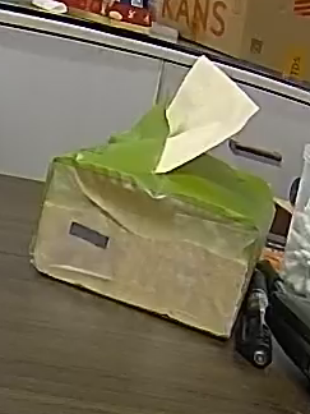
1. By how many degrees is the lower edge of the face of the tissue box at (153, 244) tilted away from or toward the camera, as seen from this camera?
5 deg away from the camera
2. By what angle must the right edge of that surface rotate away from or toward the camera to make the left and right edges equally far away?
Turn it 7 deg away from the camera
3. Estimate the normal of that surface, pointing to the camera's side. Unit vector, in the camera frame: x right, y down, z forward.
(-0.12, 0.05, -0.99)
